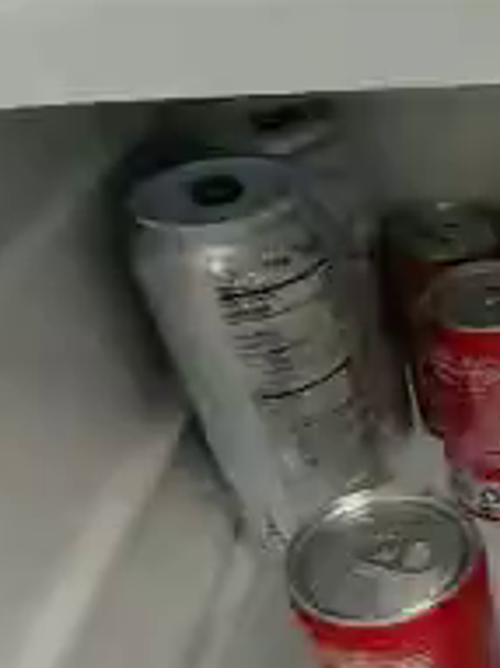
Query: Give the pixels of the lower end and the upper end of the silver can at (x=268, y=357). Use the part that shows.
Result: (x=326, y=529) and (x=203, y=160)
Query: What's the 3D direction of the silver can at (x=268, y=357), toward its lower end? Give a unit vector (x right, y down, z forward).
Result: (0.25, 0.87, 0.42)
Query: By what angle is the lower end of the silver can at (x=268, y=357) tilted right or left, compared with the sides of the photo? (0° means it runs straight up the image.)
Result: right by 18°
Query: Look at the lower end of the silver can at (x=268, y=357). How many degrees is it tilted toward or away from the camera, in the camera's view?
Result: away by 28°
